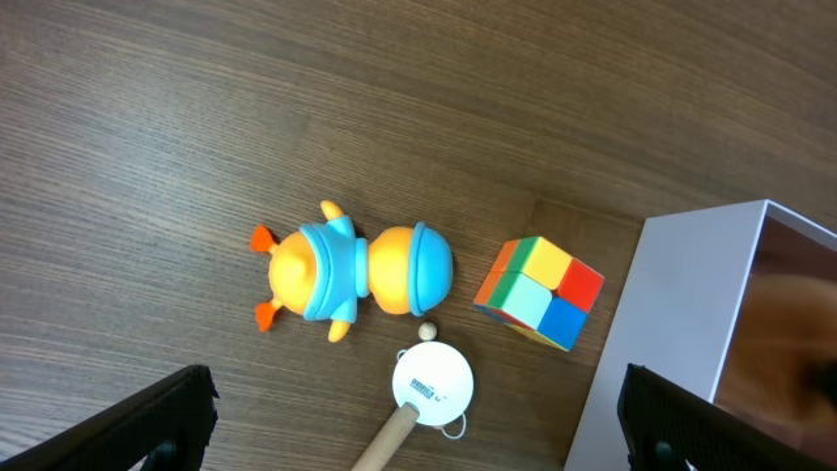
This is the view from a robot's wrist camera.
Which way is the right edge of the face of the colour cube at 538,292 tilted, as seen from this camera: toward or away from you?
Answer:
Away from me.
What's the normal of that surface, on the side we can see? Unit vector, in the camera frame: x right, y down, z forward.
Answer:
x=0.20, y=-0.07, z=-0.98
